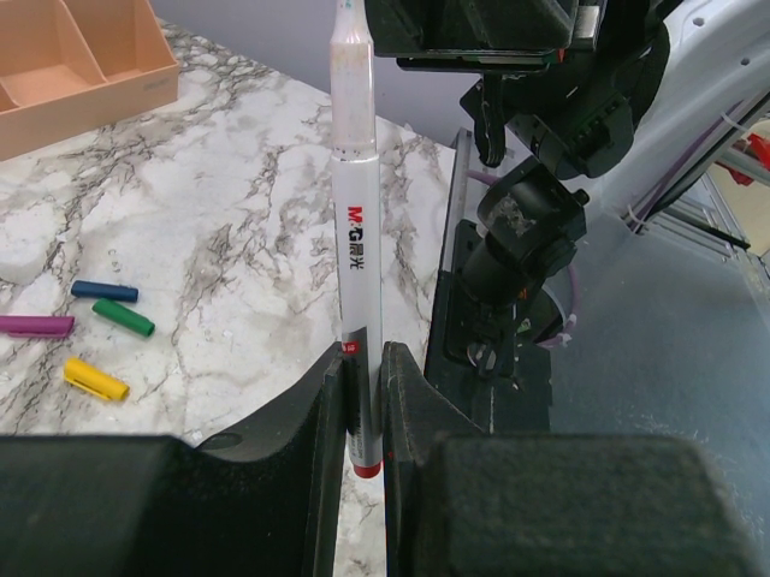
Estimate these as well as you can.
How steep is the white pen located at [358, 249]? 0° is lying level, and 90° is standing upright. 61 deg
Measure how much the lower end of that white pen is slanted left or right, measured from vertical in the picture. Right by 2 deg
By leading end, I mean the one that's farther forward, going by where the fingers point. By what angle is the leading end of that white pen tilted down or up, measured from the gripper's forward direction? Up by 70 deg
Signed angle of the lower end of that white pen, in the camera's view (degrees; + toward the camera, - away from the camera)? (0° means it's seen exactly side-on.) -31
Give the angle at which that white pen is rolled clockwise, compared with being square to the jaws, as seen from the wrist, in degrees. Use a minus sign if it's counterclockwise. 0
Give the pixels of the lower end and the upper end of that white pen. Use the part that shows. [367, 477] and [350, 0]
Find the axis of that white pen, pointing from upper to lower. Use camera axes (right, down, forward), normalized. x=0.00, y=0.87, z=0.49
